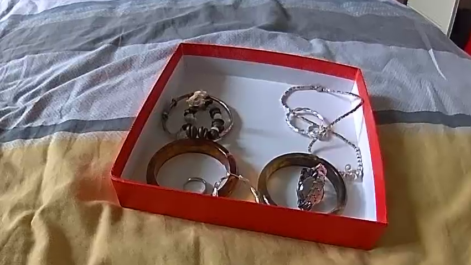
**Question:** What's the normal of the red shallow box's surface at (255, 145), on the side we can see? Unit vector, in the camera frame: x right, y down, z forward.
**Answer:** [0.06, -0.75, -0.66]

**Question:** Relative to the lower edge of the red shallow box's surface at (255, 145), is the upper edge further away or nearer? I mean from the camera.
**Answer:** Further away.

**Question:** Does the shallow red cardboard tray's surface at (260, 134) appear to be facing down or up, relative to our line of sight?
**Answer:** Up.

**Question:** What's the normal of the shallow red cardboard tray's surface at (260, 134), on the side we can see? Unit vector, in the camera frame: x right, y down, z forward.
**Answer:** [0.07, -0.75, -0.66]

